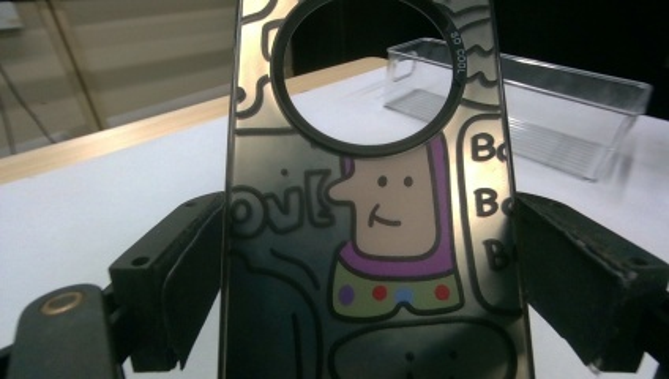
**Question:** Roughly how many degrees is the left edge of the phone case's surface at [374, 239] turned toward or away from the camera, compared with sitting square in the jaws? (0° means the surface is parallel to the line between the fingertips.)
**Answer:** 0 degrees

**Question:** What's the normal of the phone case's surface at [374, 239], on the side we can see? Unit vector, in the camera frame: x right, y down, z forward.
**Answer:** [-0.01, -0.20, -0.98]

